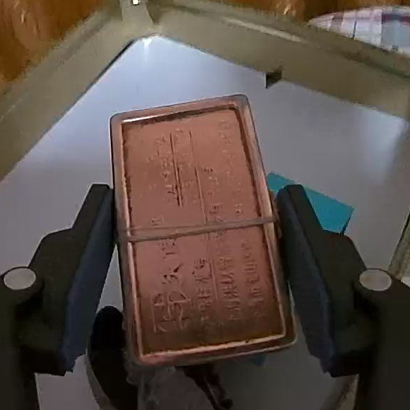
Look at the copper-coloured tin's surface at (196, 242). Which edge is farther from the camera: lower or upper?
Upper
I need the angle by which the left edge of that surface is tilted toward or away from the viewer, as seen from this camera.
3 deg away
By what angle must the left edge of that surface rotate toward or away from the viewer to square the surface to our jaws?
Turn it 3 deg toward the viewer
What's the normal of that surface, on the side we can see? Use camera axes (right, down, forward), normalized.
(-0.03, -0.32, -0.95)
